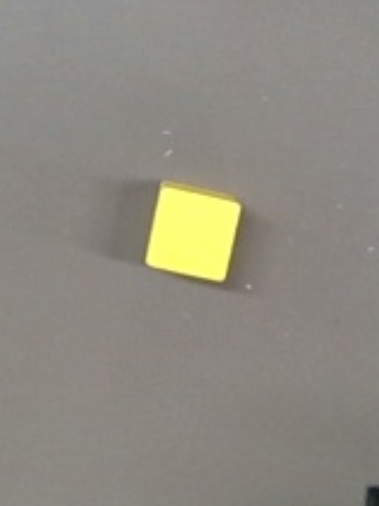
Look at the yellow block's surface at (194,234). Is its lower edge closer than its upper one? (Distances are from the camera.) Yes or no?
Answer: no
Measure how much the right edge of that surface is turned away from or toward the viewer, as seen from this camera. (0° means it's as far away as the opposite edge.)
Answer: 0 degrees
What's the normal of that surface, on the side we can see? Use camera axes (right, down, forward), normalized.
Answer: x=0.00, y=0.17, z=-0.99
